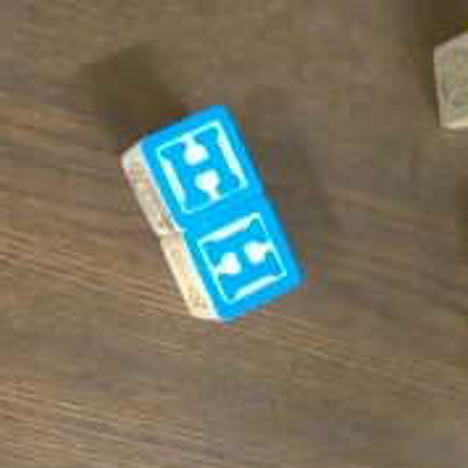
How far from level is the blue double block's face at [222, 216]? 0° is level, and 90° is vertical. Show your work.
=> Normal (right, down, forward): [0.29, -0.06, -0.96]
Up: [0.32, -0.08, -0.94]
Result: 2°
